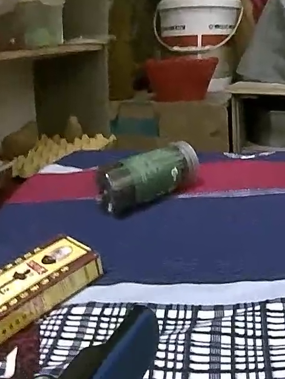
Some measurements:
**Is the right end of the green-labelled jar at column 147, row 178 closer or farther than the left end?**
farther

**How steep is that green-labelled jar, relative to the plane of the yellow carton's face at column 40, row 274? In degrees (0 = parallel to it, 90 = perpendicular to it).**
4 degrees

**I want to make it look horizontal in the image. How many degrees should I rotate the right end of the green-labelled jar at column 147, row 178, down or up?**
turn it down by 23 degrees

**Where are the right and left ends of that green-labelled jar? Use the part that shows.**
column 197, row 157 and column 98, row 199

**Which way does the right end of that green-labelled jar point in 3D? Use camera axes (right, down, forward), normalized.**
[0.81, -0.34, 0.48]

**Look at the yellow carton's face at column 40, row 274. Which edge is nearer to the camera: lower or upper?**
lower

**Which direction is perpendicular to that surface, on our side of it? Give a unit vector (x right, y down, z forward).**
[-0.07, -0.92, -0.39]

